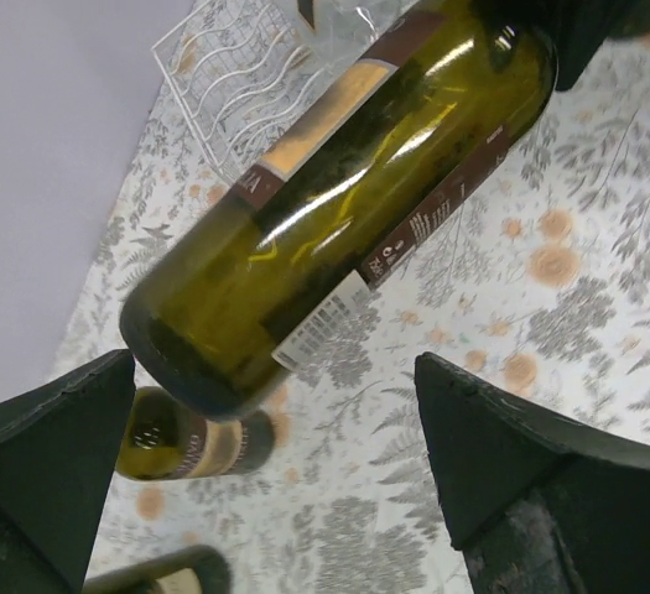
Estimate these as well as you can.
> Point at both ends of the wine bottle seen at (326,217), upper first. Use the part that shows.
(521,11) and (164,387)
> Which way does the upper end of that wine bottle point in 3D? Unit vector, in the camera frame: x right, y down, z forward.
[0.69, -0.72, 0.06]
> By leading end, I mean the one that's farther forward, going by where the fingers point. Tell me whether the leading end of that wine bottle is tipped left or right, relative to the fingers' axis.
Right.
